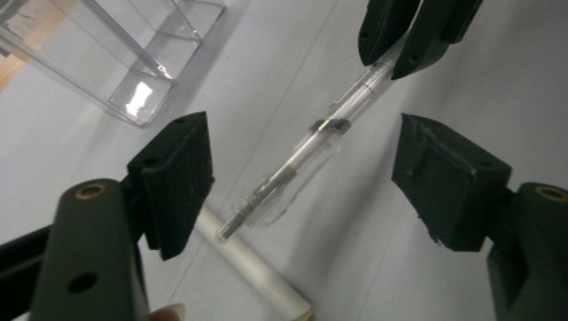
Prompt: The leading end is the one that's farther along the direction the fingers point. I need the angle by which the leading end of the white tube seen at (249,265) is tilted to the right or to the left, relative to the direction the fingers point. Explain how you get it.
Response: Ends: left (195,215); right (308,319)
Axis, right to left (right, down, forward): [-0.75, -0.47, 0.46]
Fingers: [0.00, -0.30, 0.95]
Result: 52° left

